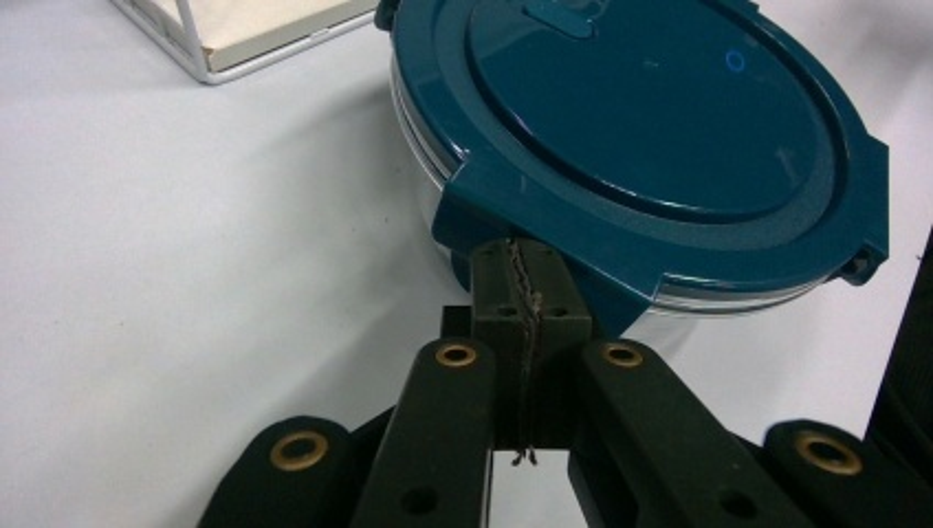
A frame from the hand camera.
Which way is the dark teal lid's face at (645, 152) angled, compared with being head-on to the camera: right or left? right
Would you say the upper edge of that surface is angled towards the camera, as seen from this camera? no
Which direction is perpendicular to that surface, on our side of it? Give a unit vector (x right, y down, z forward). x=0.20, y=-0.47, z=-0.86
